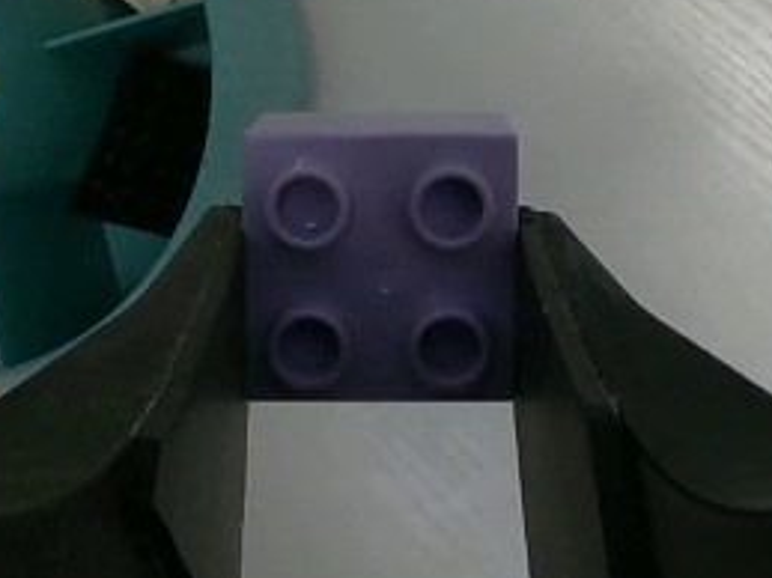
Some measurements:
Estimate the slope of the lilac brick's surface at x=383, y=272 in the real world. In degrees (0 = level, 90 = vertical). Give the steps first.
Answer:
Normal (right, down, forward): (-0.01, 0.20, -0.98)
Up: (-0.23, 0.17, -0.96)
Result: 13°.
